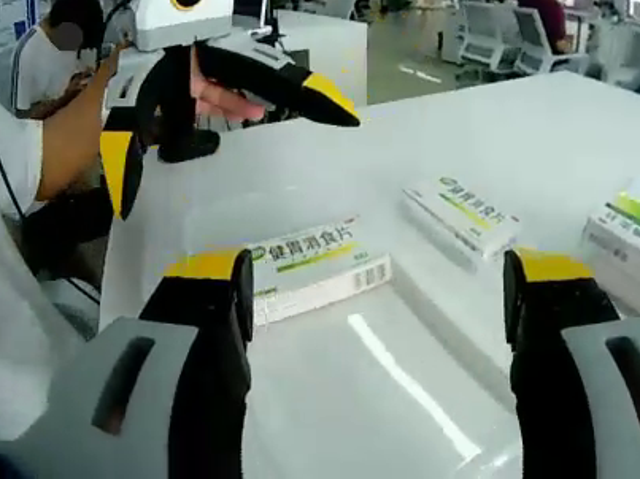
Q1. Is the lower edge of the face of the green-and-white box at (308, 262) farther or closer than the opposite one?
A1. Closer.

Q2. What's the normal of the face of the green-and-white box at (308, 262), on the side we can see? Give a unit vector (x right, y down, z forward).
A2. x=-0.08, y=-0.71, z=-0.70

